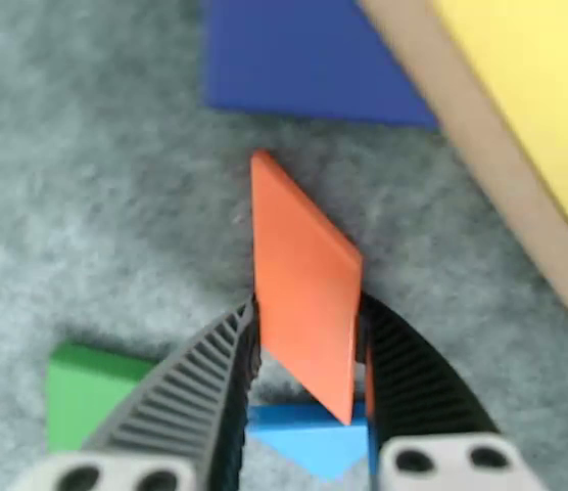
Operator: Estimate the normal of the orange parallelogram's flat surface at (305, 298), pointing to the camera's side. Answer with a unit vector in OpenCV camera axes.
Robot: [-0.36, 0.46, -0.81]
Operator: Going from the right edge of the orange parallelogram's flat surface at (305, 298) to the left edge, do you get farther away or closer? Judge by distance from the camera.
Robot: Farther away.
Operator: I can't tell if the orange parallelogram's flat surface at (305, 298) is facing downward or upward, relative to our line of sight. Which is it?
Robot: Down.
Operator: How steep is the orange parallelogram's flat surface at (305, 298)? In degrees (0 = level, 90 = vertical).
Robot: 19 degrees.
